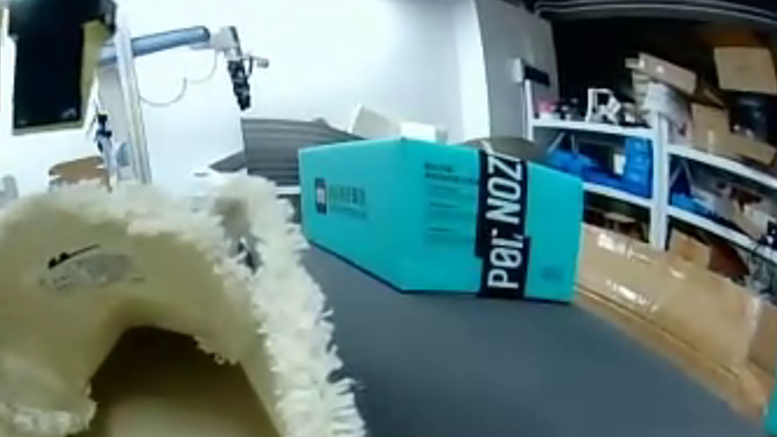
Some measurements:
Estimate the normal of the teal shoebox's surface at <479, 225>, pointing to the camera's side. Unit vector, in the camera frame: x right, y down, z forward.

[0.41, 0.12, -0.90]

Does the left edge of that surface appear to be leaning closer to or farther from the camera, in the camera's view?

Closer to the camera

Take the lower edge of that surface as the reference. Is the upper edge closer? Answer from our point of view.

Yes

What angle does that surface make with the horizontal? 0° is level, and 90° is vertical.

89°

